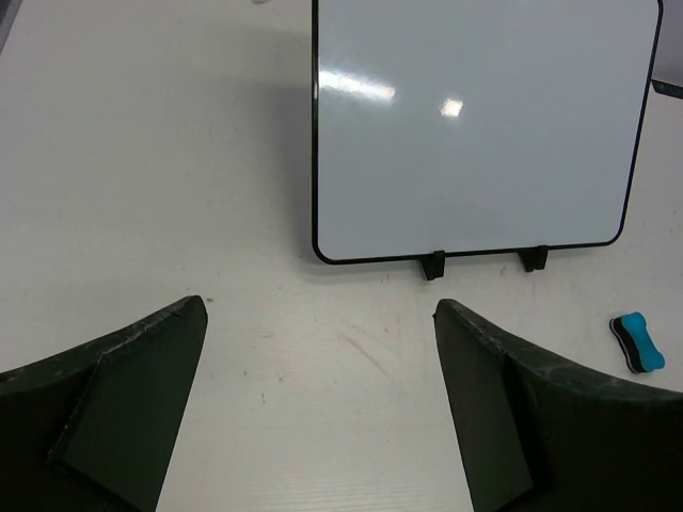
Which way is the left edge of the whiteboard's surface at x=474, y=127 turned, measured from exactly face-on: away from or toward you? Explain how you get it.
Normal (right, down, forward): x=0.30, y=0.27, z=-0.92
Result: toward me
